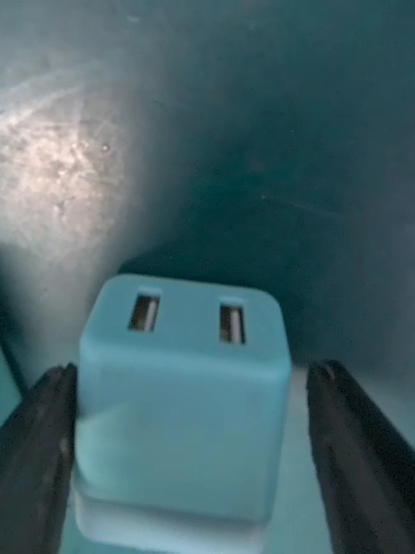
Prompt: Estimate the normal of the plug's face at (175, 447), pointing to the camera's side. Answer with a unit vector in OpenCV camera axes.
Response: x=0.00, y=0.39, z=-0.92

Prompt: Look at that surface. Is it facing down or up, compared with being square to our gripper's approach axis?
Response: up

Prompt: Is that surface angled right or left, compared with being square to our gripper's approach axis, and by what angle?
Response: left by 3°

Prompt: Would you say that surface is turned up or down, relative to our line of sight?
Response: down

